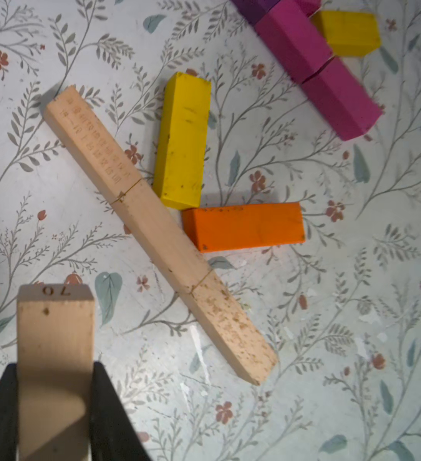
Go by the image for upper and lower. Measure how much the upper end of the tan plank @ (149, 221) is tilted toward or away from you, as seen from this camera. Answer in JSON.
{"direction": "toward", "degrees": 17}

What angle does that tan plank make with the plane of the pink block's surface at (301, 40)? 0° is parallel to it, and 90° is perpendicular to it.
1°

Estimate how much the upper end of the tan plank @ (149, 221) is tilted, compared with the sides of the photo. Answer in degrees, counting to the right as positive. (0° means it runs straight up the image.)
-37

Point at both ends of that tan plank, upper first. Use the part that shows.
(55, 96) and (267, 380)

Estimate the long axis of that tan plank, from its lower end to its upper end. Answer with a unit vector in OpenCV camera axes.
[-0.52, -0.78, -0.35]

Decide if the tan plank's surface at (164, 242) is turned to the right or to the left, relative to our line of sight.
Right

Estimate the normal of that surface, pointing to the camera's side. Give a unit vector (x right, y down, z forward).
[0.66, -0.11, -0.75]

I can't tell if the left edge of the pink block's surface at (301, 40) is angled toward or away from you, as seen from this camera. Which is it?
Toward

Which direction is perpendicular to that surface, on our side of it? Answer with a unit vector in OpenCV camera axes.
[0.60, -0.03, -0.80]

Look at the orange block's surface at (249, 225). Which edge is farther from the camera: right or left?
The right edge

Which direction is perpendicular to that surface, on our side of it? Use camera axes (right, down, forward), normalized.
[0.65, -0.12, -0.75]

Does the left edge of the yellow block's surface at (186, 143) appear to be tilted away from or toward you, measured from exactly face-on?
Toward

